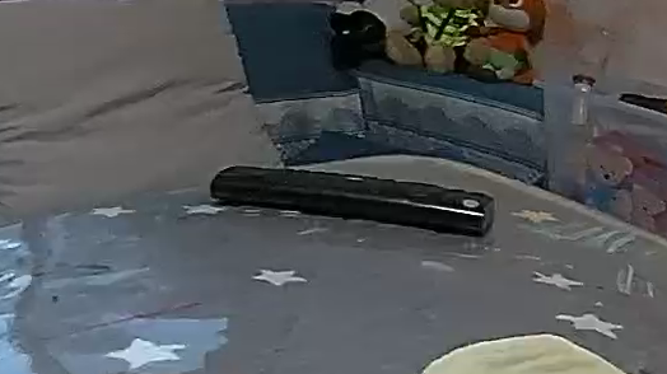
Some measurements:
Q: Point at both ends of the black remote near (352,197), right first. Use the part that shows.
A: (492,218) and (212,182)
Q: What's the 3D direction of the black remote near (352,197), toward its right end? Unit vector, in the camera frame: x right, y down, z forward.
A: [0.94, 0.10, -0.32]
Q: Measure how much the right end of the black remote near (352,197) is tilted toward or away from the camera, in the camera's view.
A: 18 degrees toward the camera.
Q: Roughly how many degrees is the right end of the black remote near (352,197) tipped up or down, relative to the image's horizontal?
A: 7 degrees down.
